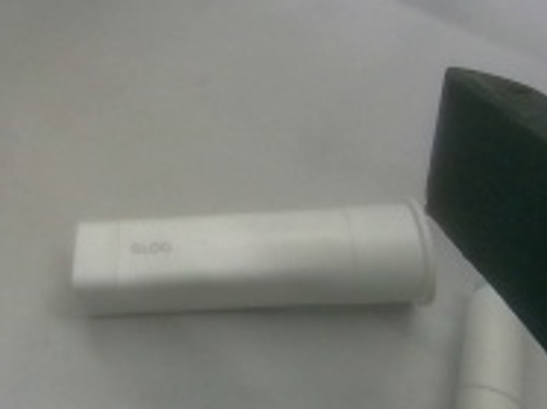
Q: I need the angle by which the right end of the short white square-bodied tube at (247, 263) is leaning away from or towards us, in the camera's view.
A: 1 degree away
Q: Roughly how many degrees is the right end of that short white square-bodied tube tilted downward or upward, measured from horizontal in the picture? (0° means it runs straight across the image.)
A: 3 degrees up
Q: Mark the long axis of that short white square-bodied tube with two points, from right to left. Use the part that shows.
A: (432, 252) and (74, 272)
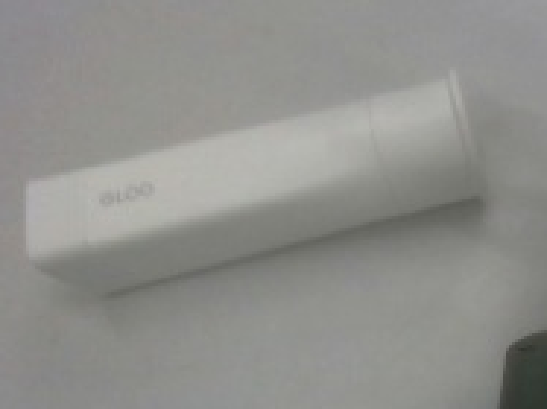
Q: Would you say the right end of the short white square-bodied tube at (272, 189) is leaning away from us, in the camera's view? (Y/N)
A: N
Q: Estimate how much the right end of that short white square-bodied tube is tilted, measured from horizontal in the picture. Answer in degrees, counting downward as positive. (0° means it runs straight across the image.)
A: -15
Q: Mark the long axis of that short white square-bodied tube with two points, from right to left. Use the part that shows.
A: (473, 134) and (29, 255)
